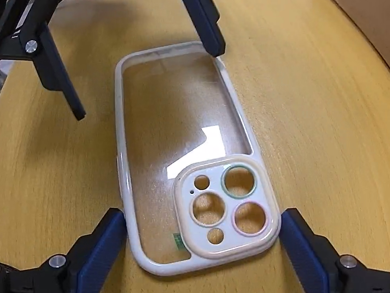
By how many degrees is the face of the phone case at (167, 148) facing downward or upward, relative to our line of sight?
28 degrees up
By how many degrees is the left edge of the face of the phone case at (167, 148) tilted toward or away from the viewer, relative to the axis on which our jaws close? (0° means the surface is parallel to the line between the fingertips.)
0 degrees
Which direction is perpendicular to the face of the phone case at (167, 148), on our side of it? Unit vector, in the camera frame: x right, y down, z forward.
x=-0.02, y=-0.47, z=-0.88
